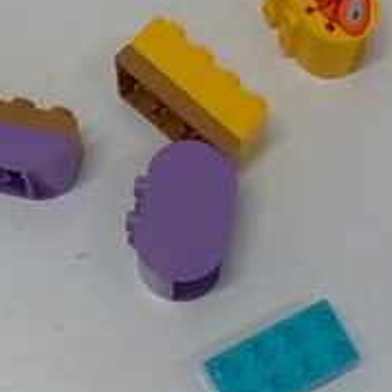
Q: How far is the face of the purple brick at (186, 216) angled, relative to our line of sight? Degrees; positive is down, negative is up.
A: -21
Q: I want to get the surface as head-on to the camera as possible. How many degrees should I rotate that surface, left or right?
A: Turn it 1° left
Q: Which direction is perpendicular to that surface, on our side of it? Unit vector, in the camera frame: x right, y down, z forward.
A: (0.03, -0.37, -0.93)
